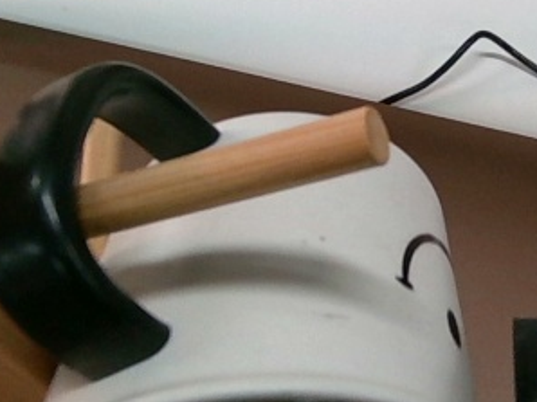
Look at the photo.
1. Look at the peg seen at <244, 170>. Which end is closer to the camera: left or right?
Right.
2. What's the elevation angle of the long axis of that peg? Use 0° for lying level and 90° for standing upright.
23°.
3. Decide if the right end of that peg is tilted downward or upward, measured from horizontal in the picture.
Up.
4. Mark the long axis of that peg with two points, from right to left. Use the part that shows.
<387, 130> and <79, 215>
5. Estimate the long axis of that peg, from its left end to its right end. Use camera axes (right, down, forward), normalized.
(0.83, -0.21, -0.52)
